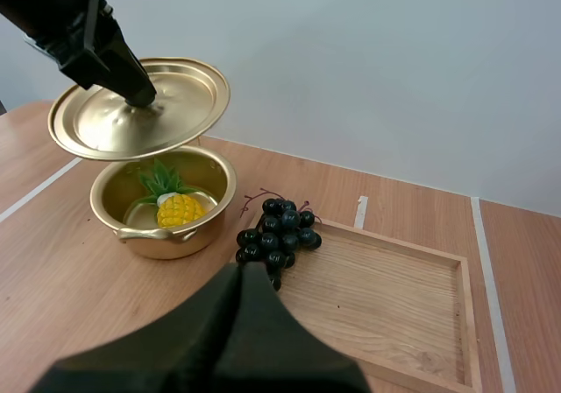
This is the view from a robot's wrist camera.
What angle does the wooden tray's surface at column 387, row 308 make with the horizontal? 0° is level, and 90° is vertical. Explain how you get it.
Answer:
Normal (right, down, forward): [0.05, -0.73, -0.68]
Up: [0.05, -0.73, -0.68]
Result: 0 degrees
